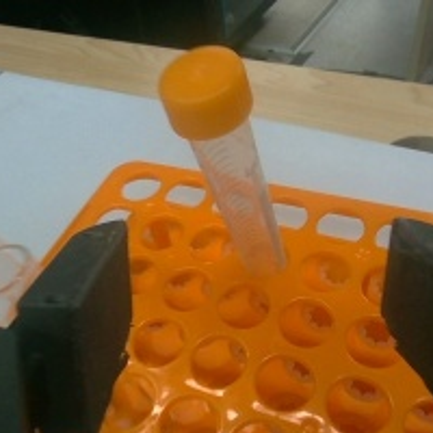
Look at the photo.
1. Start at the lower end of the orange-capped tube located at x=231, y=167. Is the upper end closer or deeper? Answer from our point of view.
Closer.
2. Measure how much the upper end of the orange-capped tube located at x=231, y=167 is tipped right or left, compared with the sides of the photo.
Left by 19 degrees.
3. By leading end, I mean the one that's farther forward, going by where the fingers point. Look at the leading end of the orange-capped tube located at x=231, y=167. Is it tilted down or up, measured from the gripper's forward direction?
Down.
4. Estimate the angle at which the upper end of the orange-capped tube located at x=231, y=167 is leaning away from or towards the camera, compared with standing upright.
Towards the camera by 8 degrees.
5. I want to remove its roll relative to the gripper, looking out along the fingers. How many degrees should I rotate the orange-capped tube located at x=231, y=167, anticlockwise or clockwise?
Turn it clockwise by 19 degrees.
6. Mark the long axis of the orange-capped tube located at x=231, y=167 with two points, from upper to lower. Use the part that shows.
x=190, y=50 and x=268, y=274
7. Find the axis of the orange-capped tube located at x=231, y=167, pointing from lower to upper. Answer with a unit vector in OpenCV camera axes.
(-0.25, -0.56, -0.79)
